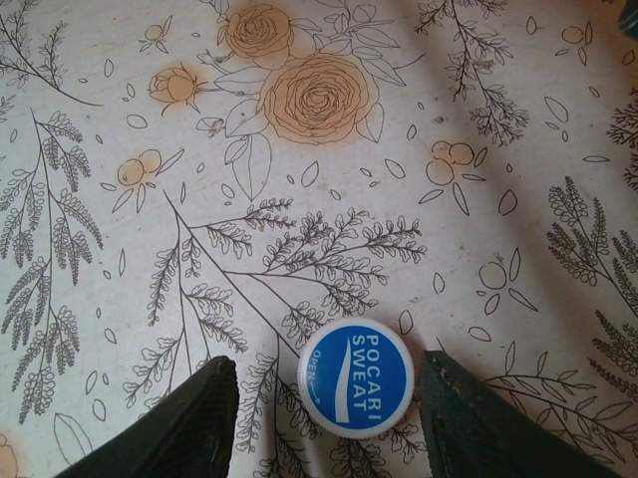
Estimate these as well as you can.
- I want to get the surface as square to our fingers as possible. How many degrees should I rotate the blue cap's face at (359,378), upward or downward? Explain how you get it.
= Normal (right, down, forward): (-0.11, -0.24, -0.96)
Fingers: (0.01, -0.44, 0.90)
Result: Turn it down by 40 deg.
